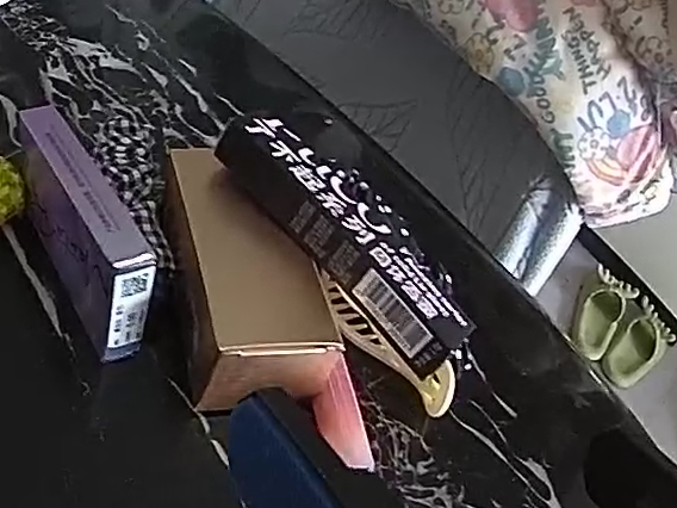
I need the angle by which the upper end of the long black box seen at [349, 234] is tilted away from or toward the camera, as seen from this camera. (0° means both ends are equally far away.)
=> Away by 9 deg.
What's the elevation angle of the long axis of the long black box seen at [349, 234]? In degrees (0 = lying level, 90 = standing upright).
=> 9 deg.
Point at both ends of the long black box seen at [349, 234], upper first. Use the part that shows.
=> [233, 122] and [458, 352]
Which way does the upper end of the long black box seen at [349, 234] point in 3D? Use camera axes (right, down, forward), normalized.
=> x=-0.71, y=-0.69, z=0.15
